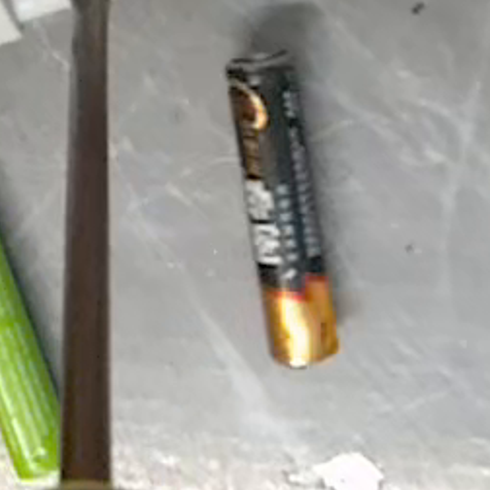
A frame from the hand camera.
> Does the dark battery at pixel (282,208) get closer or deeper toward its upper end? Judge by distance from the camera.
closer
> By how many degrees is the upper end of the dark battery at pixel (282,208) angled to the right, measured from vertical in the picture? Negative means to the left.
-9
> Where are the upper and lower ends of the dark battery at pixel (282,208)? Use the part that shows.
(257,52) and (306,366)
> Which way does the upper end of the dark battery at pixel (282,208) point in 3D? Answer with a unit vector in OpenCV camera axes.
(-0.16, -0.96, -0.23)
